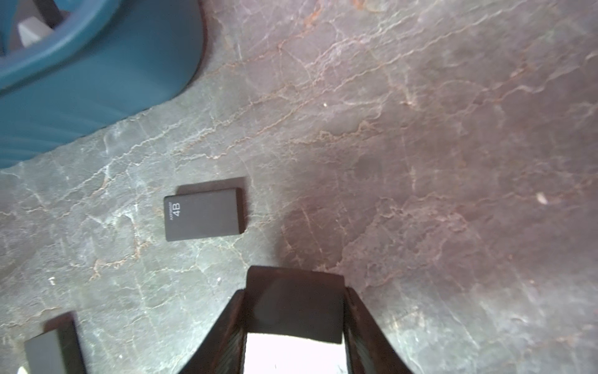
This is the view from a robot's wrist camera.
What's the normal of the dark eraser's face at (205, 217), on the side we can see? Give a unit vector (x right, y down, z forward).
[-0.09, -0.01, -1.00]
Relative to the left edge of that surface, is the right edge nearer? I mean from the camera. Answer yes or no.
Yes.
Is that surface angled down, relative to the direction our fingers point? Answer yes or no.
No.
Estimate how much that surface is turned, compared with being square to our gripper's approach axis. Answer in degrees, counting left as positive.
6
